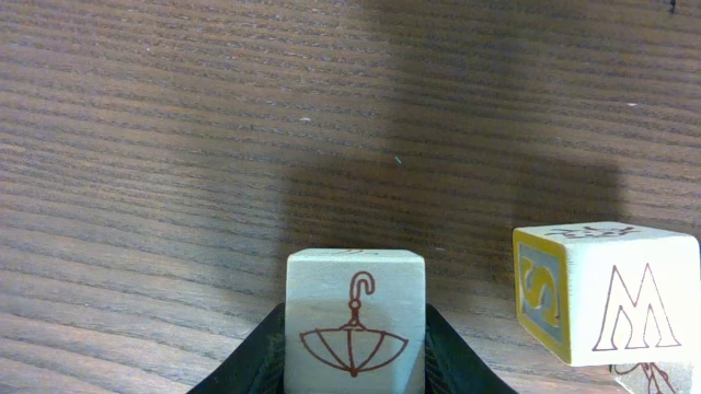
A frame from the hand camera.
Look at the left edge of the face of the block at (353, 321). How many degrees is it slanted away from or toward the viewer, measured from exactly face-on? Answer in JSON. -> {"direction": "none", "degrees": 0}
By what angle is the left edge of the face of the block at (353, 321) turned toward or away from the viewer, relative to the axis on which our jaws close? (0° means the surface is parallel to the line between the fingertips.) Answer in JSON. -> {"direction": "none", "degrees": 0}
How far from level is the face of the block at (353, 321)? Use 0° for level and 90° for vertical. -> 7 degrees
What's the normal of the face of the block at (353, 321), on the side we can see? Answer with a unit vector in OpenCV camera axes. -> (-0.01, -0.09, -1.00)
